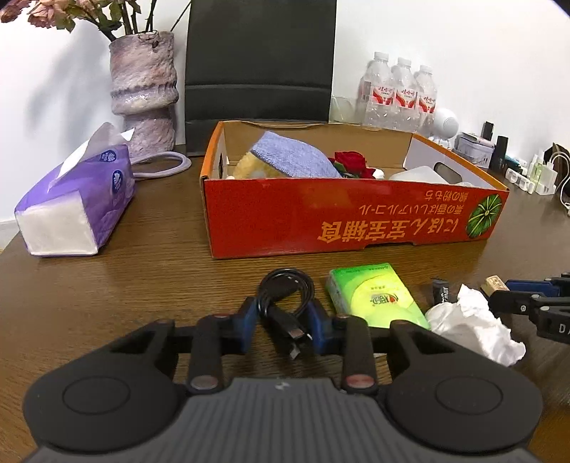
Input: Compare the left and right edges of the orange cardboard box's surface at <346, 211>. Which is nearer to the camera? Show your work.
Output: Normal (right, down, forward): (0.16, 0.60, -0.78)
Result: Left
